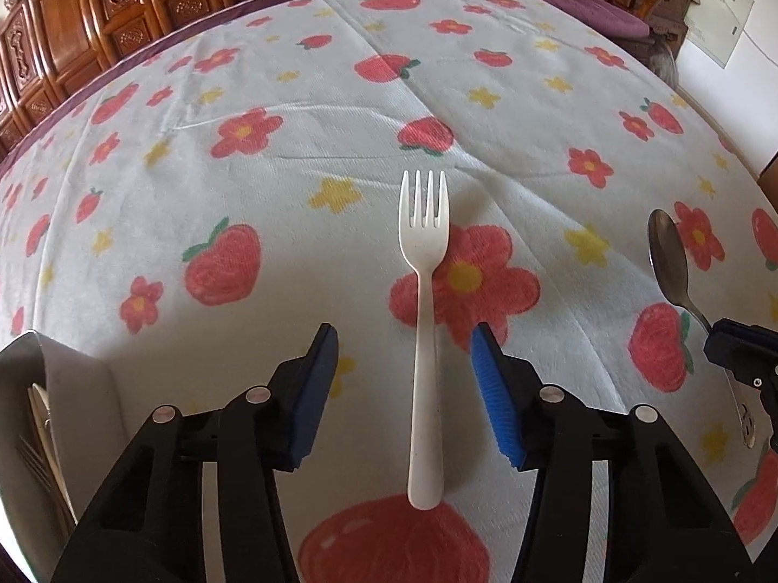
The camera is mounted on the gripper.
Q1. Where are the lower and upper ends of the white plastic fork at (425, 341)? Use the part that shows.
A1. (426, 510) and (421, 169)

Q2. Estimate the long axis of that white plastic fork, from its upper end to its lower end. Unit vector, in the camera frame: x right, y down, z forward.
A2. x=-0.02, y=0.94, z=-0.35

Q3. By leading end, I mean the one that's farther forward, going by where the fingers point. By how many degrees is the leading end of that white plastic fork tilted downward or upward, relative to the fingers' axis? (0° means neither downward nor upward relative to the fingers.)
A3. up by 47 degrees

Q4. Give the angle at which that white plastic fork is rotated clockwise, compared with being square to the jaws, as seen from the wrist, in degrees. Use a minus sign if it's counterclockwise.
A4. 0

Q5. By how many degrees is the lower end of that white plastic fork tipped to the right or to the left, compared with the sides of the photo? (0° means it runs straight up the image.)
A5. right by 1 degree

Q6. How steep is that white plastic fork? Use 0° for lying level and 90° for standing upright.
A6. 2 degrees

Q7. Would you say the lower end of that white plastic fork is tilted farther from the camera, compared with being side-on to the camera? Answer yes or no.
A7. no

